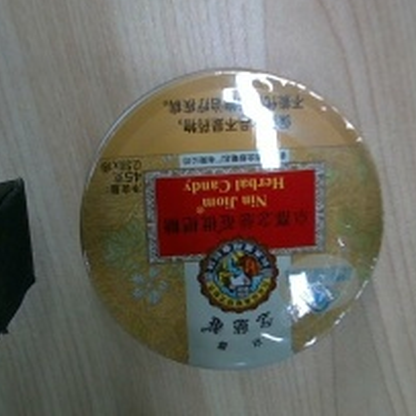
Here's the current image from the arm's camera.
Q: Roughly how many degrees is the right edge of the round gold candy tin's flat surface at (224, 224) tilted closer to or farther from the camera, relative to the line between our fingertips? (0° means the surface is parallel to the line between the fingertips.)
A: 4 degrees farther
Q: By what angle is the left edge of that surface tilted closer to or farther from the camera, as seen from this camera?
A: 9 degrees closer
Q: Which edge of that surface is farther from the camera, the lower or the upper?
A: lower
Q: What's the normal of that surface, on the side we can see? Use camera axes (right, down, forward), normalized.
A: [0.12, 0.21, -0.97]
